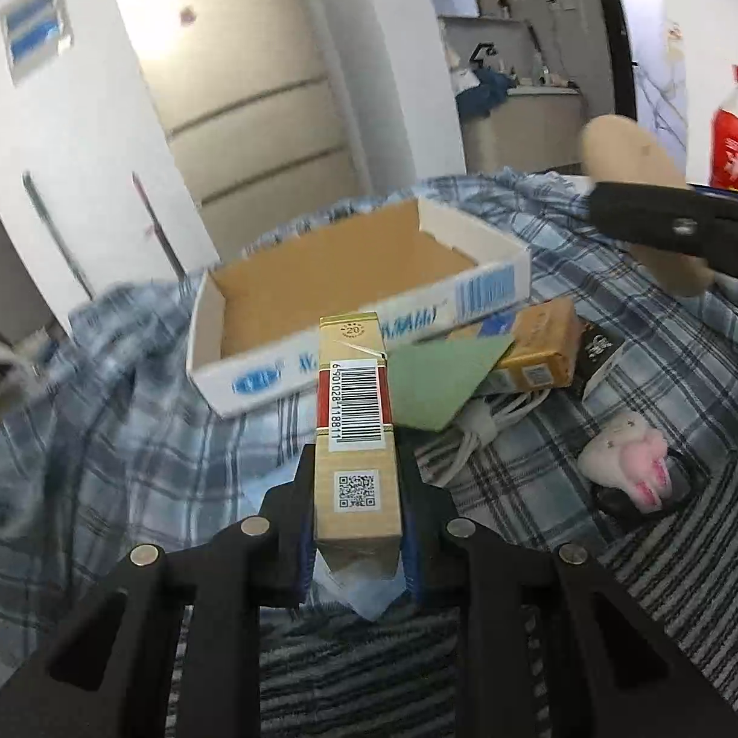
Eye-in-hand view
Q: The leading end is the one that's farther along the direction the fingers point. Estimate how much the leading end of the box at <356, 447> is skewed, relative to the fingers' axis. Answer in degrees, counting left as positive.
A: 1
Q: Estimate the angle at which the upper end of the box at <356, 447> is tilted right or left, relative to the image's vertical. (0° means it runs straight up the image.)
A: 1° left
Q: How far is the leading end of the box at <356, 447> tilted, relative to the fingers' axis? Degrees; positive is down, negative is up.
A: -29
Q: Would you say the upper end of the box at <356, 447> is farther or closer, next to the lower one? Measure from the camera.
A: farther
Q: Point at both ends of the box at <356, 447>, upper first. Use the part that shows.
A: <353, 314> and <358, 579>
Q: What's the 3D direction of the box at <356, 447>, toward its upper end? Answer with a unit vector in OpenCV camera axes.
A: (-0.04, -0.71, 0.70)
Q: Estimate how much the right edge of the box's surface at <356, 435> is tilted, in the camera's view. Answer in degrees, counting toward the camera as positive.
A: 5
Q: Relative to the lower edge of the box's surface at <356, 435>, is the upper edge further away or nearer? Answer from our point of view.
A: further away
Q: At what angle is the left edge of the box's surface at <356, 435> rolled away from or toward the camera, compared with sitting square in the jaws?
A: 5° away
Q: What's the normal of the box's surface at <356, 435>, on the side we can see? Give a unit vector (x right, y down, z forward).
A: (-0.05, -0.71, -0.70)
